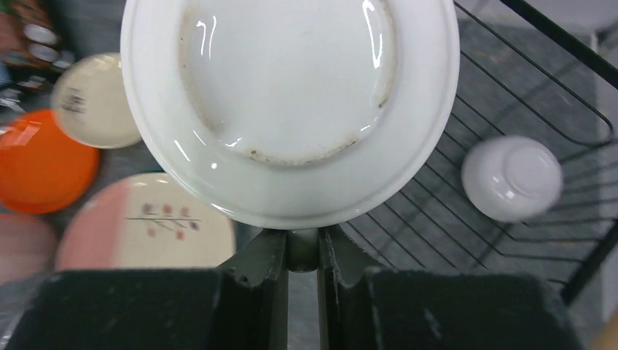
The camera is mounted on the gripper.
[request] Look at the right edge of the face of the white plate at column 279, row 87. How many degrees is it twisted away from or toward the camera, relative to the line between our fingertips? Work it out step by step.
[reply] Normal (right, down, forward): x=0.00, y=0.08, z=-1.00
Line between the fingertips: x=1.00, y=0.00, z=0.00
Result: 0 degrees.
